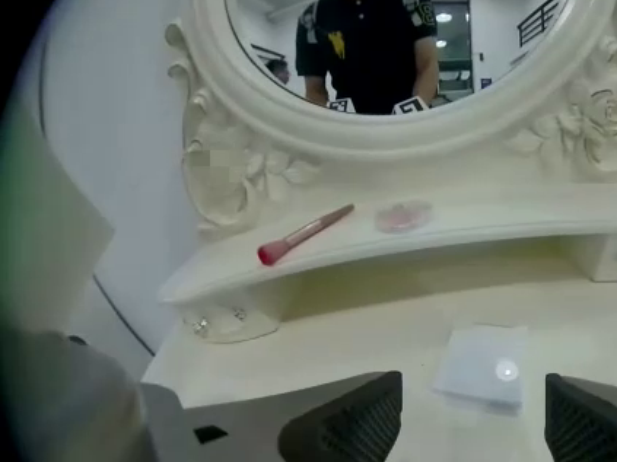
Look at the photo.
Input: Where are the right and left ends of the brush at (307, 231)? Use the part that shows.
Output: (353, 206) and (260, 261)
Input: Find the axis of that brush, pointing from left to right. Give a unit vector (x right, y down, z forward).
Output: (0.76, -0.44, 0.48)
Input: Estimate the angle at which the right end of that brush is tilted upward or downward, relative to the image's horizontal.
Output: 30 deg up
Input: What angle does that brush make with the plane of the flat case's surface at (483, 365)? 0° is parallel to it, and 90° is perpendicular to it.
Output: 2 deg
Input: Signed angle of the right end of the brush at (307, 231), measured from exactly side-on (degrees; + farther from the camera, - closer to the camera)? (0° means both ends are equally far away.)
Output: 30
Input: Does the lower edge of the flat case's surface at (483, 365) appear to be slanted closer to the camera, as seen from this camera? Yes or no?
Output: yes
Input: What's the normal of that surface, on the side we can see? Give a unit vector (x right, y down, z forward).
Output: (-0.37, -0.88, -0.29)
